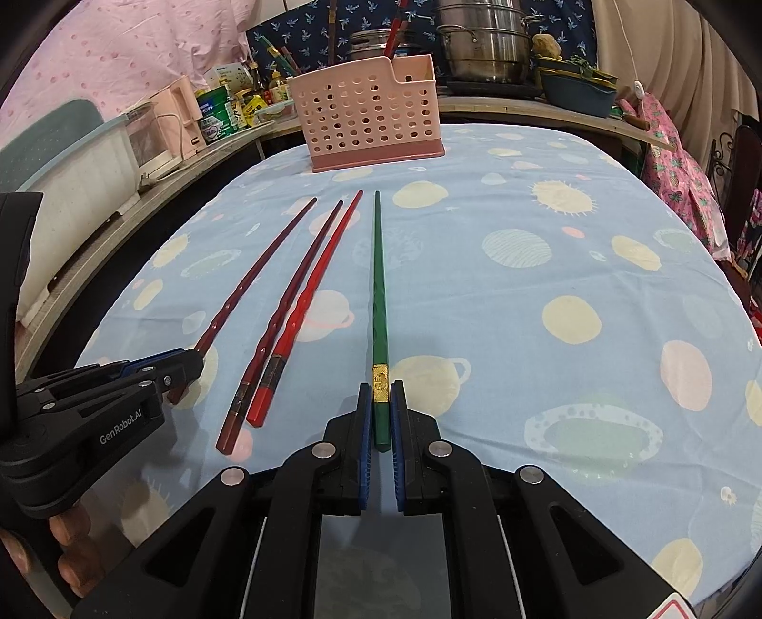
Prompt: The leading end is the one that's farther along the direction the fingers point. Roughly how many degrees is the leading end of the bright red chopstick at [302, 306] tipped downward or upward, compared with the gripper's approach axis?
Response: 35 degrees up

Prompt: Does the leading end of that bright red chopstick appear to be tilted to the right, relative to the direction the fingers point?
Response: Yes

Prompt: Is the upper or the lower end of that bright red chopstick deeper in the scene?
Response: Upper

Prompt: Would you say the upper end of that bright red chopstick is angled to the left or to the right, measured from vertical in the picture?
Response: Right

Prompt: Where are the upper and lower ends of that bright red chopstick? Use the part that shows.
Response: [361, 190] and [252, 426]

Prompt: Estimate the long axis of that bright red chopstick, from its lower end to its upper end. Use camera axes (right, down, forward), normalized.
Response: (0.17, -0.73, 0.66)

